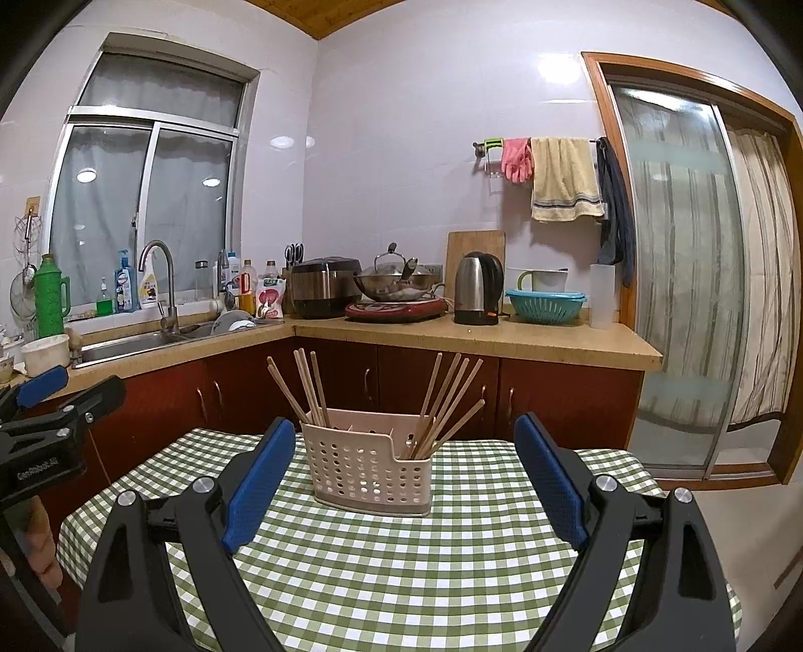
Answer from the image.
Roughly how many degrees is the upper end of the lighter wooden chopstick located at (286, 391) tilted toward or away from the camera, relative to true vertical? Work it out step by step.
Ends: upper (266, 357); lower (307, 424)
Axis, lower to upper (right, down, forward): (-0.34, -0.87, -0.35)
Up: (-0.02, -0.99, -0.15)
Result: toward by 5°
